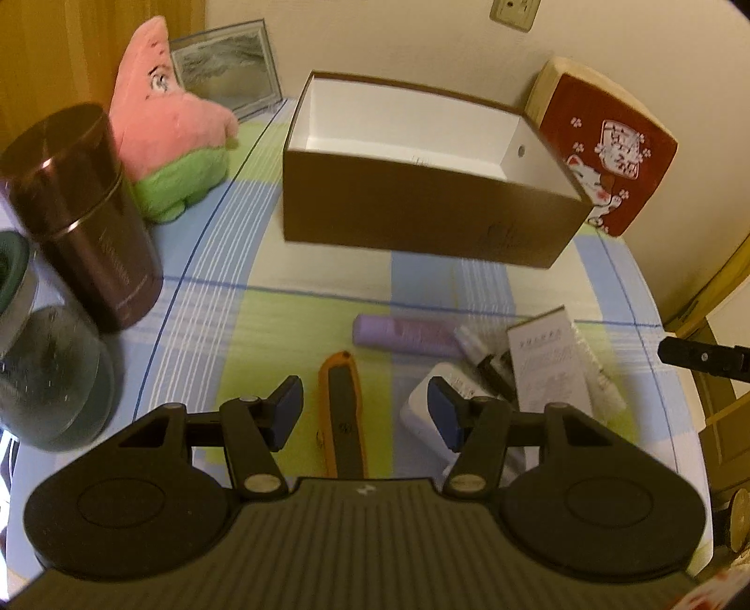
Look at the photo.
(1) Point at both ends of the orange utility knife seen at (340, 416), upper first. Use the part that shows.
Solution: (334, 351) and (348, 480)
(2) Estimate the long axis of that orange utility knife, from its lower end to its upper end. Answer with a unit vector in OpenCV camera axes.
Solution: (-0.14, -0.80, 0.58)
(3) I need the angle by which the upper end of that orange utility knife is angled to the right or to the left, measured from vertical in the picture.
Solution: 6 degrees to the left
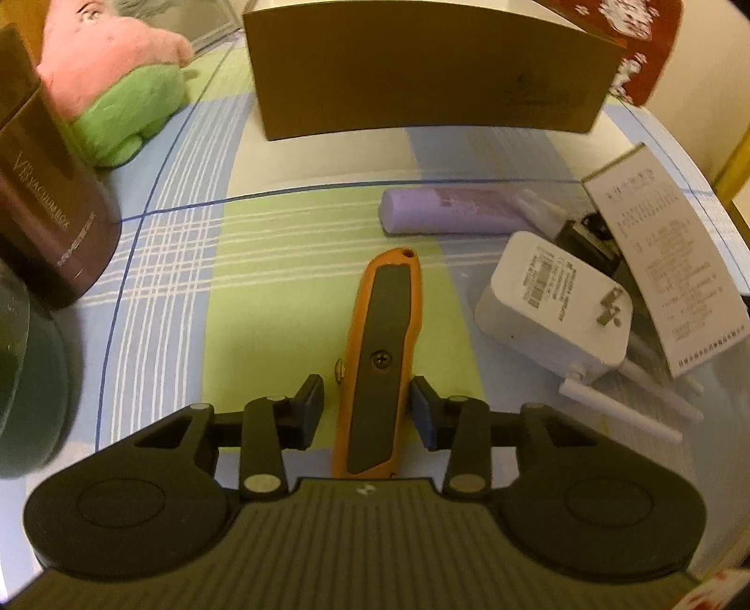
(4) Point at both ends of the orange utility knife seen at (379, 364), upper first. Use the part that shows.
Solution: (398, 246) and (359, 481)
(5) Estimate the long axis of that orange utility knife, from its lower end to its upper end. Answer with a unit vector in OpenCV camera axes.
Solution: (0.15, -0.79, 0.59)
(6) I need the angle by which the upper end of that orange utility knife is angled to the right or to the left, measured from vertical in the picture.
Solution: 9 degrees to the right
